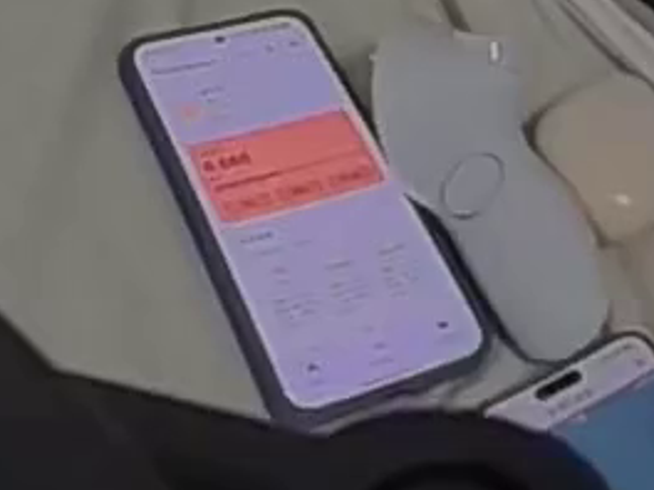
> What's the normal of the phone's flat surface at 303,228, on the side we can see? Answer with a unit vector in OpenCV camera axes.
(0.27, -0.56, -0.78)
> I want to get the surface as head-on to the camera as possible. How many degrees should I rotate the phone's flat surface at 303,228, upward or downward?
turn it down by 36 deg
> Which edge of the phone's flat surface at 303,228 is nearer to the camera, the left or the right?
left
